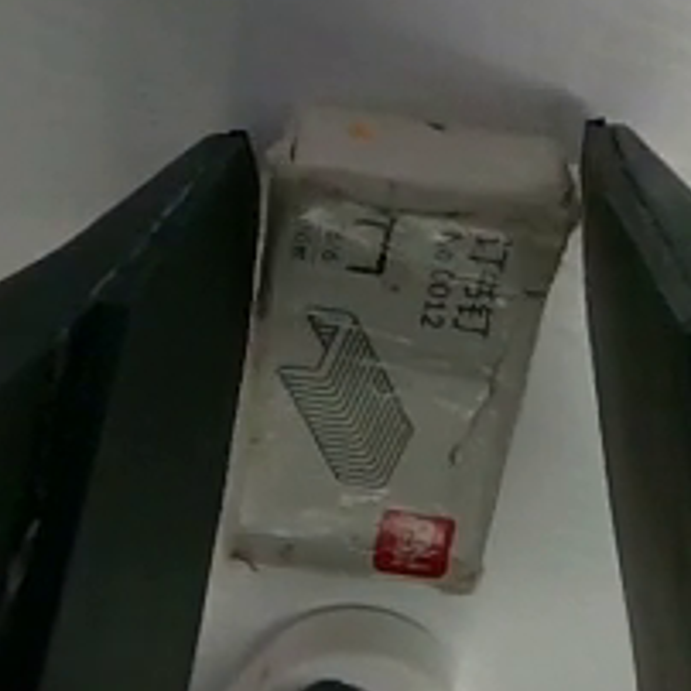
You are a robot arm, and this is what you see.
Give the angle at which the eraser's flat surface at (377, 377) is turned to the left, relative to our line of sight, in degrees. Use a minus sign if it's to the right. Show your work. Normal (right, down, forward): (-0.06, 0.58, -0.81)
Result: 3
